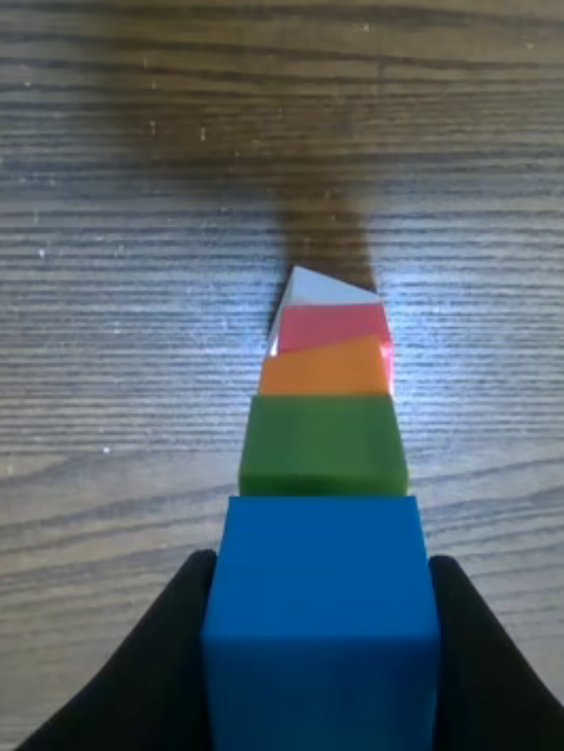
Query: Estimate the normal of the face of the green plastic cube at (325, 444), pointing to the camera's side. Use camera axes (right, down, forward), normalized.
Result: [-0.03, -0.87, -0.49]
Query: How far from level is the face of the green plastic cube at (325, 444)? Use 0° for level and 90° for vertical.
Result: 86 degrees
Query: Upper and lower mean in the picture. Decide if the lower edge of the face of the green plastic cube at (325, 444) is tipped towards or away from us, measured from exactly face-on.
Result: towards
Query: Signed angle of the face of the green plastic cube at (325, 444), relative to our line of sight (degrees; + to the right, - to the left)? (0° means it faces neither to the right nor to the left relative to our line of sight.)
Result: 0
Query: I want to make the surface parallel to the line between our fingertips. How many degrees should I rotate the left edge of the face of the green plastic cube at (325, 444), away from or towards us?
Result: turn it towards us by 1 degree
